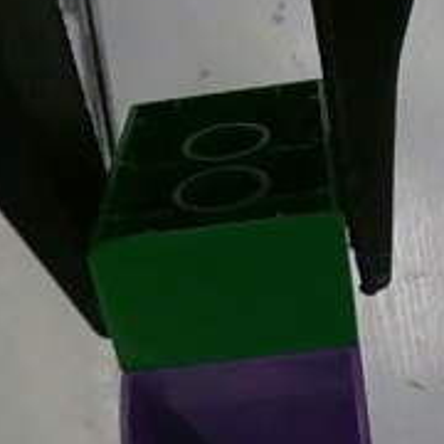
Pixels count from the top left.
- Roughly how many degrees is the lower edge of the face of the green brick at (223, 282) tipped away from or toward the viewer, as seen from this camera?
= 29° away.
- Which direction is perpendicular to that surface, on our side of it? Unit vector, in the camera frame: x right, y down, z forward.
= x=-0.04, y=0.43, z=-0.90
